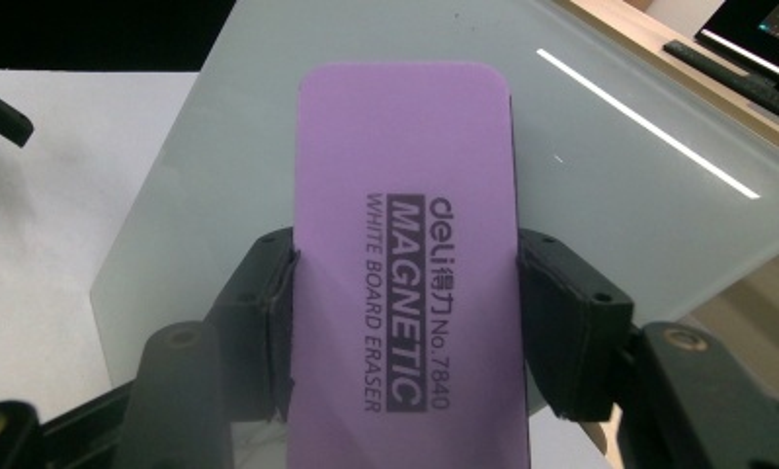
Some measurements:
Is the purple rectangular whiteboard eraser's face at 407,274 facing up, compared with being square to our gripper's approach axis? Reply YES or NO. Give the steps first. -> Normal (right, down, forward): [0.00, -0.12, -0.99]
Fingers: [-0.06, -0.30, 0.95]
Result: YES
